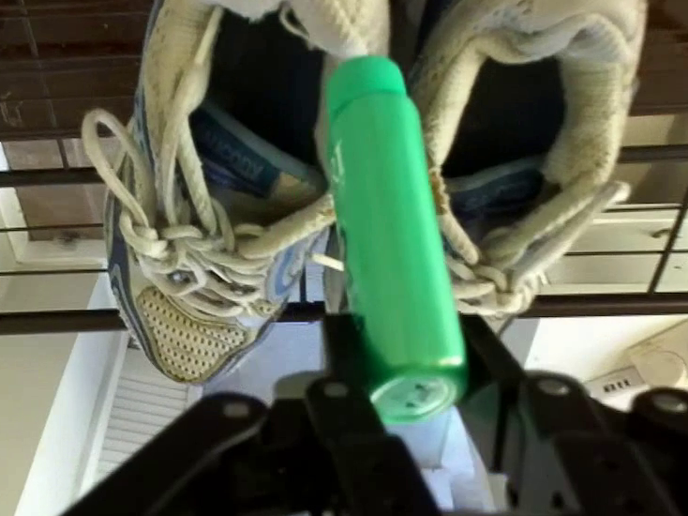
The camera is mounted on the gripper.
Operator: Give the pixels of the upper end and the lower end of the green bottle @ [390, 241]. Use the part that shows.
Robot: [353, 58] and [426, 422]
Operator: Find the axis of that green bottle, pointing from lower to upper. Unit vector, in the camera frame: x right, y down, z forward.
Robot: [-0.14, -0.86, 0.50]
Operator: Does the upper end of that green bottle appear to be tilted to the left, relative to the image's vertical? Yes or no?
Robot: yes
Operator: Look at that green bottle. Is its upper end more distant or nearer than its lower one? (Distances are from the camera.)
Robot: more distant
